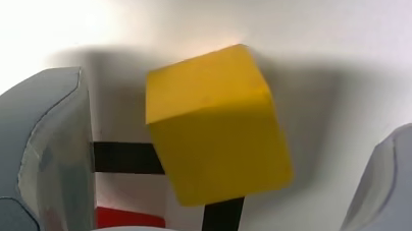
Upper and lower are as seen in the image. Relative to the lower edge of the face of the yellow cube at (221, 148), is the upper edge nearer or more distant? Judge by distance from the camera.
nearer
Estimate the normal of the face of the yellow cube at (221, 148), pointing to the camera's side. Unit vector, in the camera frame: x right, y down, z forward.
(0.11, 0.50, -0.86)
